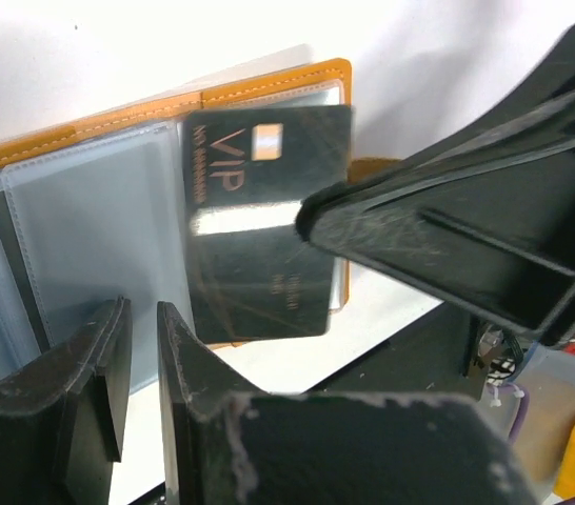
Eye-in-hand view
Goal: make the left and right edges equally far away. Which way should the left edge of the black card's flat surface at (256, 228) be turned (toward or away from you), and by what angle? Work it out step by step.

Normal (right, down, forward): (0.27, 0.41, -0.87)
Result: turn it away from me by 13 degrees

